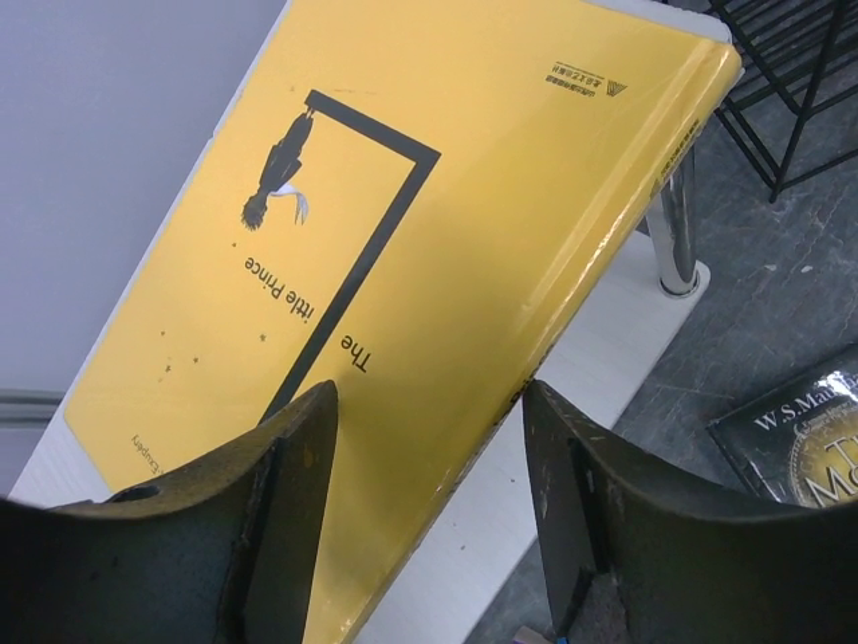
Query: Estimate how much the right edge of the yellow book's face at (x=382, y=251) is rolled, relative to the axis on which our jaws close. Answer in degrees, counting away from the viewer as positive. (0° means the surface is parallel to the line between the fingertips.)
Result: -25
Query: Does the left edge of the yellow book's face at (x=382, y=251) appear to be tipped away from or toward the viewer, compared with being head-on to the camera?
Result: Away.
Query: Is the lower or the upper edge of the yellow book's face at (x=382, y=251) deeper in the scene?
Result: Upper.
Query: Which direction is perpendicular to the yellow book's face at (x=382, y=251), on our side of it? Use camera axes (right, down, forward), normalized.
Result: x=-0.45, y=-0.15, z=-0.88
